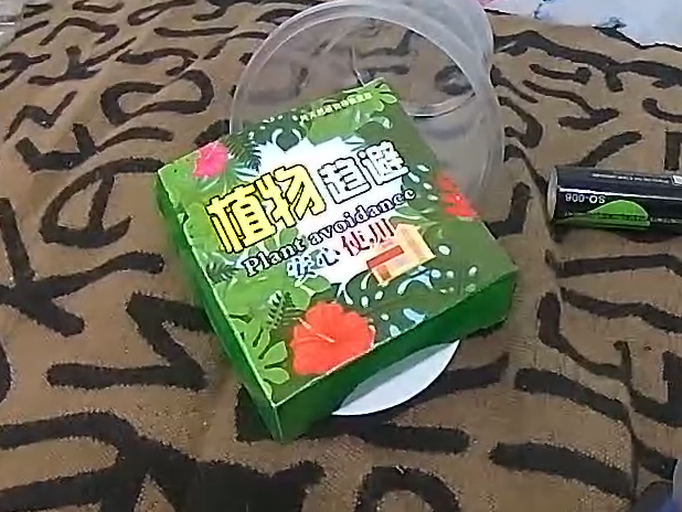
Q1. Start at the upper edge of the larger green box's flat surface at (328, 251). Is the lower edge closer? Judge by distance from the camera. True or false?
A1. True.

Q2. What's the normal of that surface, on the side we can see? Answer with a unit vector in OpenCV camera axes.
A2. [0.03, -0.51, -0.86]

